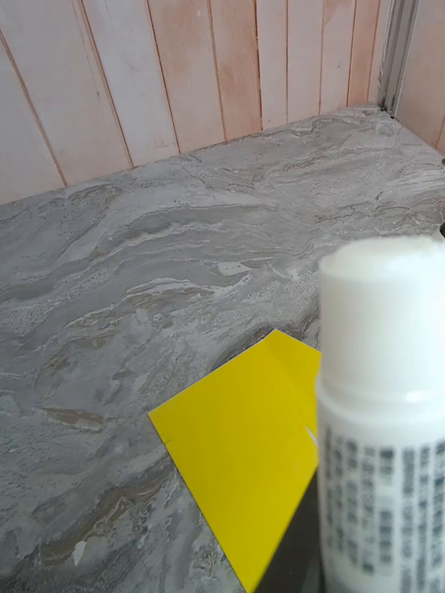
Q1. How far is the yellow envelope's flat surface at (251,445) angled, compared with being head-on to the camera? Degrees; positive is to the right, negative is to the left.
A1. -5

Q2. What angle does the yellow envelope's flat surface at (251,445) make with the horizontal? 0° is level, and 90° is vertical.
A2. 1°

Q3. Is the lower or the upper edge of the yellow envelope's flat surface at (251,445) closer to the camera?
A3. Lower

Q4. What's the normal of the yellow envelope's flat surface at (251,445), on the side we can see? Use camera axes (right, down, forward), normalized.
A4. x=-0.12, y=-0.62, z=-0.78

